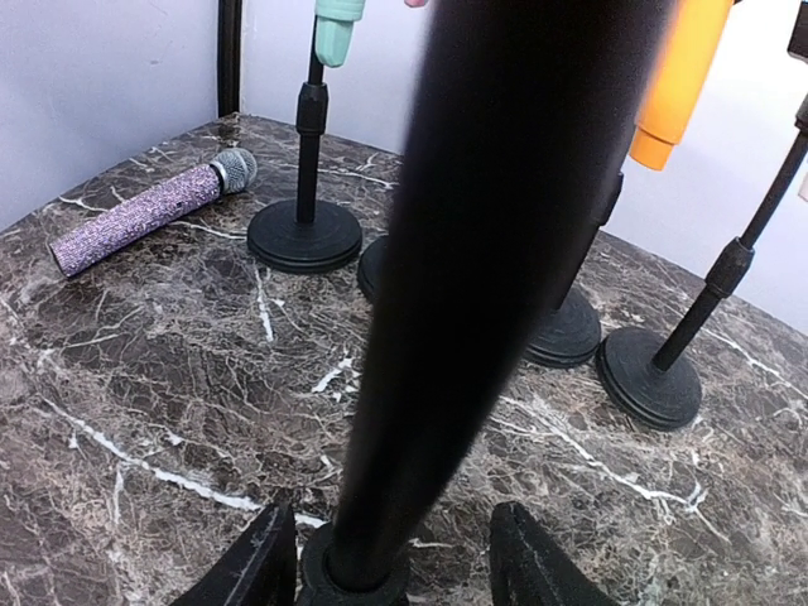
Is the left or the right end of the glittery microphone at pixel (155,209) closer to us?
The left end
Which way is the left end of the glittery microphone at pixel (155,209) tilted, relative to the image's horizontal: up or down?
Down
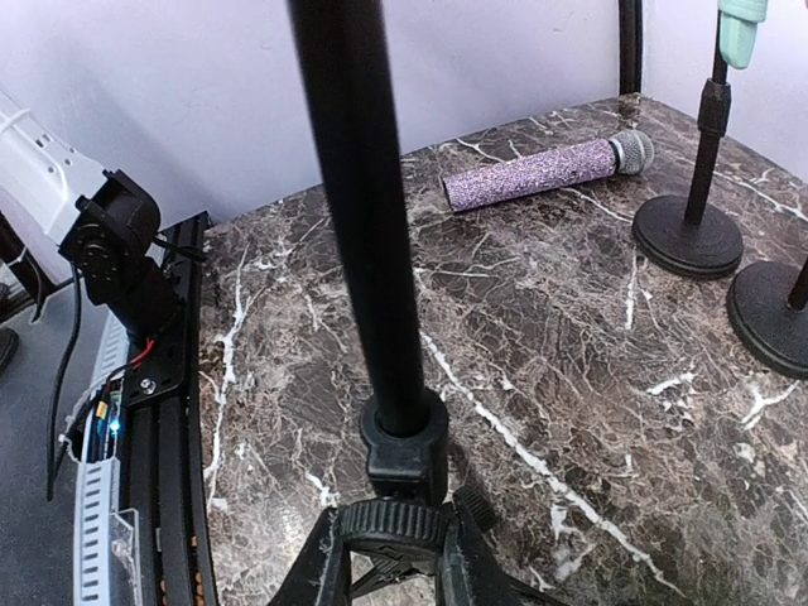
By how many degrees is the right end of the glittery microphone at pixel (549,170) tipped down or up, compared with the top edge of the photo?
Up by 14 degrees
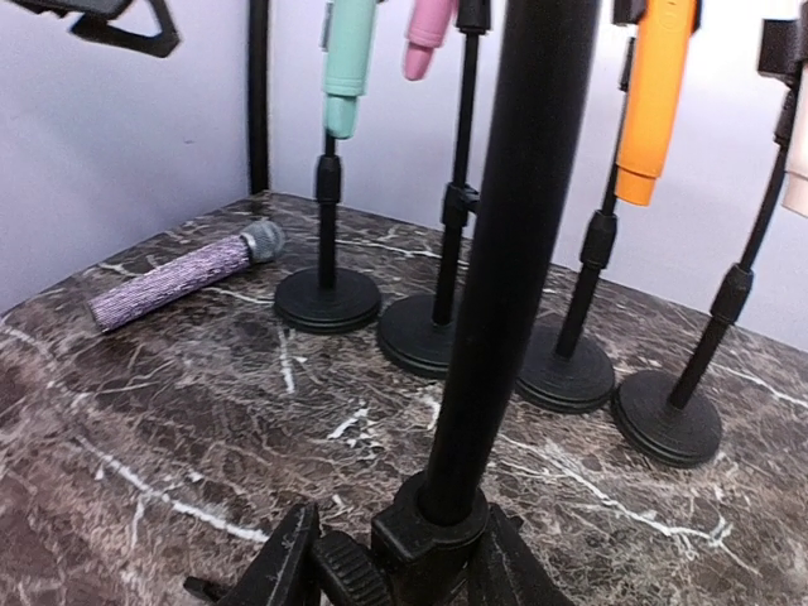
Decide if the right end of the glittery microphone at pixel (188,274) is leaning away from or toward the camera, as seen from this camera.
Away from the camera
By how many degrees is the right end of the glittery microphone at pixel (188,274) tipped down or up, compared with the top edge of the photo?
Up by 24 degrees
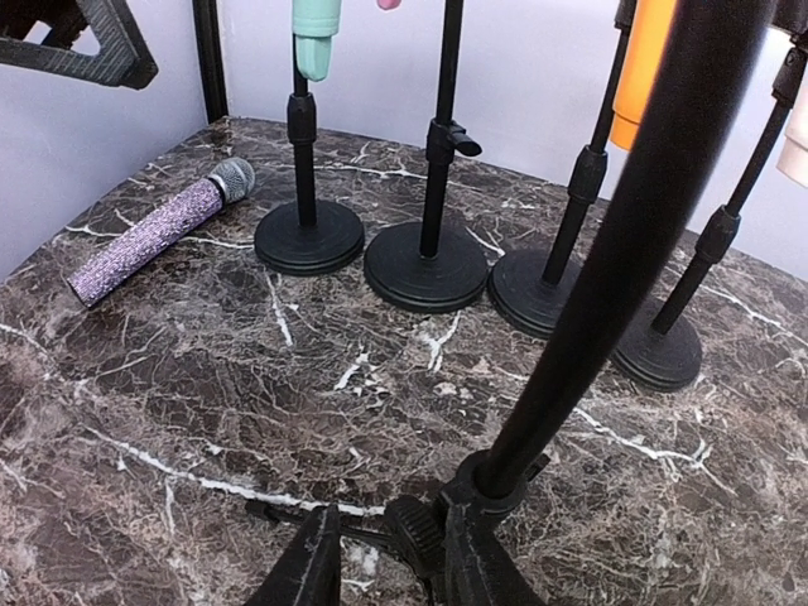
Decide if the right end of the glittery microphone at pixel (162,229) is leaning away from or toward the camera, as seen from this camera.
Away from the camera
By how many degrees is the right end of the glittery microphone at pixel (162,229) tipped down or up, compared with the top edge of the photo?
Up by 36 degrees
